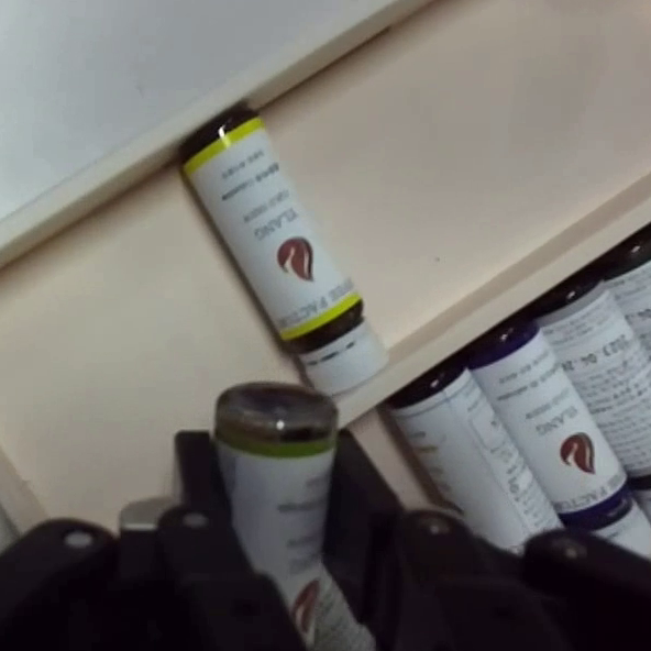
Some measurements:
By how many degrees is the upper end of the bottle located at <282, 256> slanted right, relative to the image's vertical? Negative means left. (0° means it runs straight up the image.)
-28

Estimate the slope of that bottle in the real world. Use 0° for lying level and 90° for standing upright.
5 degrees.

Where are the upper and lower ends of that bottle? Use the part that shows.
<211, 122> and <352, 387>

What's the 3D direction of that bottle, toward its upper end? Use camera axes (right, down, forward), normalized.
(-0.46, -0.87, -0.16)

